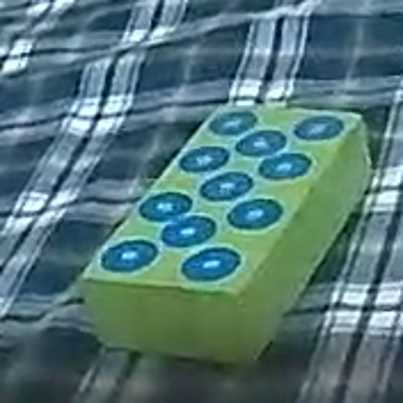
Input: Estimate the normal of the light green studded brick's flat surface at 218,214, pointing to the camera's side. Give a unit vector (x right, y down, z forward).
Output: [-0.20, -0.84, -0.50]
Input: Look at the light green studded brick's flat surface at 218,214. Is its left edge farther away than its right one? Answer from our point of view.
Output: Yes.
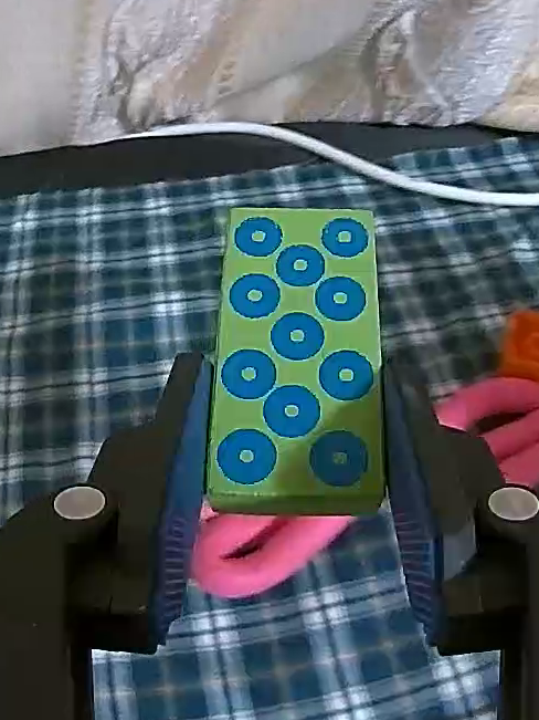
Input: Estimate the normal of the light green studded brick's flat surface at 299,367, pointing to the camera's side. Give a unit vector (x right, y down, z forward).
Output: [-0.01, -0.42, -0.91]
